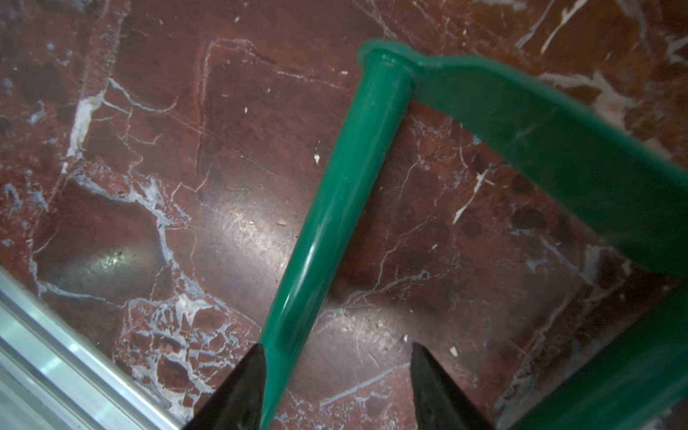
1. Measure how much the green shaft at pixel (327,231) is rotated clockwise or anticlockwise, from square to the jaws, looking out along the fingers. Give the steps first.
Ends: upper (395,56); lower (251,425)
Axis, lower to upper (right, down, forward): (0.39, -0.91, -0.12)
Fingers: (-0.02, -0.44, 0.90)
Result: 23 degrees clockwise
